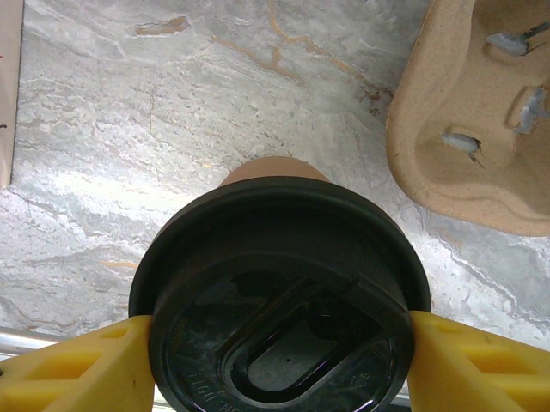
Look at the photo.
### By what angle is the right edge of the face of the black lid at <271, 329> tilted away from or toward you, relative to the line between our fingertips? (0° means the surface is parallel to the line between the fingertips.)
0 degrees

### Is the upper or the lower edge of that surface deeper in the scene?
the lower edge

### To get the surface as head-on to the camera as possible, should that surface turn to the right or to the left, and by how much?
turn it to the right by 1 degree

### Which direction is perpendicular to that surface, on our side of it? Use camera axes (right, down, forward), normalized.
[-0.01, 0.37, -0.93]

